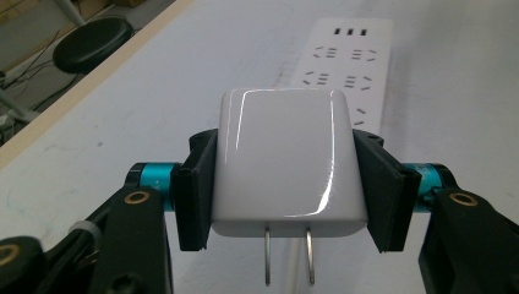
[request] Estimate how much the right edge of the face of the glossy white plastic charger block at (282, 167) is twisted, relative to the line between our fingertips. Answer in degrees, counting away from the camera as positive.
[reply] -2
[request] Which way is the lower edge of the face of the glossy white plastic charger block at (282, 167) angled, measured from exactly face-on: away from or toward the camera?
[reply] toward the camera
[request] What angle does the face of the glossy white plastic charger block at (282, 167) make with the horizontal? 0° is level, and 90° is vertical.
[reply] 13 deg
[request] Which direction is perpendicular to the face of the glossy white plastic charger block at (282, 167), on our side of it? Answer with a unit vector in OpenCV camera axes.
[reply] [-0.03, -0.45, -0.89]
